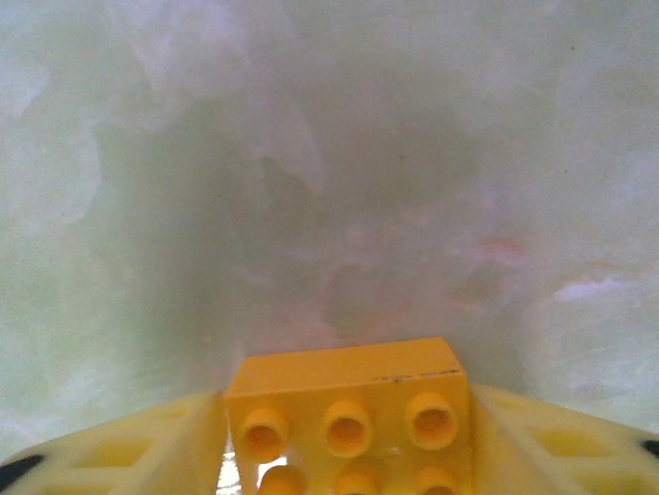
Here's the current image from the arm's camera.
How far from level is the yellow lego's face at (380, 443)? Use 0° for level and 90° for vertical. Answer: 5 degrees
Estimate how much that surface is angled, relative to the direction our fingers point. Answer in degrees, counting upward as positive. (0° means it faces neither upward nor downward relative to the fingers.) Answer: 21
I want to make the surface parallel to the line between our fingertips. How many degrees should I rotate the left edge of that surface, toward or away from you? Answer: Turn it 1 degree toward me
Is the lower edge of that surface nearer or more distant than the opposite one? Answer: More distant
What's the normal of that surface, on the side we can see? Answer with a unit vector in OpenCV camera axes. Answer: (-0.03, 0.07, -1.00)
